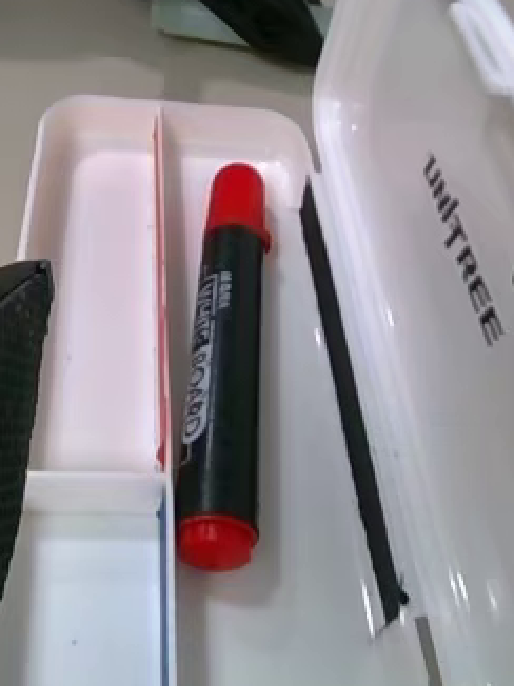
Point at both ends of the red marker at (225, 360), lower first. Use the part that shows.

(210, 569) and (239, 164)

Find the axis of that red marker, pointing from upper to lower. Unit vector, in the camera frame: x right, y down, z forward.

(-0.03, 0.77, -0.64)

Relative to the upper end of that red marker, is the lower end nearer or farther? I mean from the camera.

nearer

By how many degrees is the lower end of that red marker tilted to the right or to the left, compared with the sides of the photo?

4° to the left

